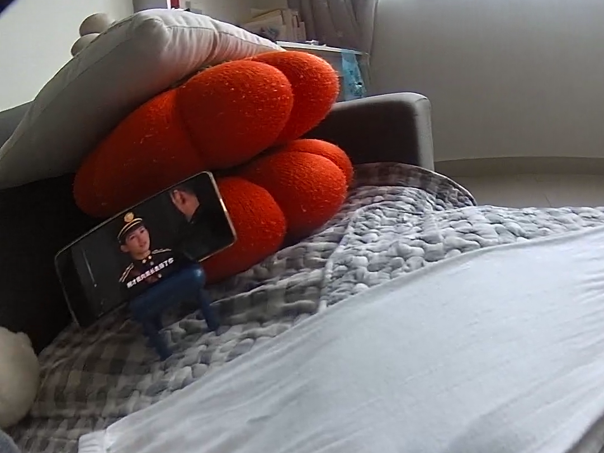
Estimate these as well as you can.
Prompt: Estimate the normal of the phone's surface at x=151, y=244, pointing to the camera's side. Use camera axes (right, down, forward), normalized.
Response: (0.19, -0.27, -0.94)

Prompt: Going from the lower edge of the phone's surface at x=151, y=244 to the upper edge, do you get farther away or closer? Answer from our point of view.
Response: Farther away

